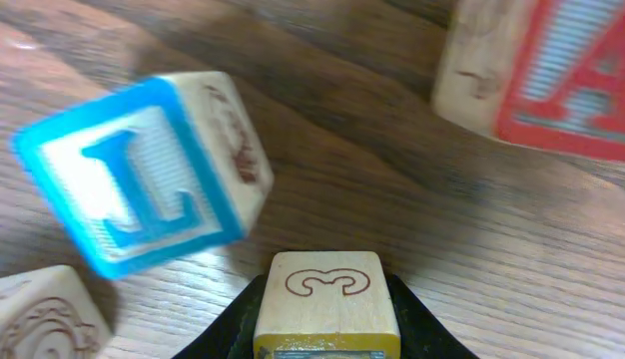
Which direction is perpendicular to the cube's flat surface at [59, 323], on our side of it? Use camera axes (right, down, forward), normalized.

x=0.96, y=-0.23, z=-0.13

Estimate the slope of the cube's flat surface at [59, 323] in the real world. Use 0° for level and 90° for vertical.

90 deg.

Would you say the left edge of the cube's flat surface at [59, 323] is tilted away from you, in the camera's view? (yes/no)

No.

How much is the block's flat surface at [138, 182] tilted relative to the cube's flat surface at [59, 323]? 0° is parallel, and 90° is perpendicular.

89 deg.

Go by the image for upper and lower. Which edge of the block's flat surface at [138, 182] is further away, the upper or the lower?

Lower.

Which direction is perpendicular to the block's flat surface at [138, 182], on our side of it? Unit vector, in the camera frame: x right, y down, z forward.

x=-0.04, y=0.33, z=-0.94

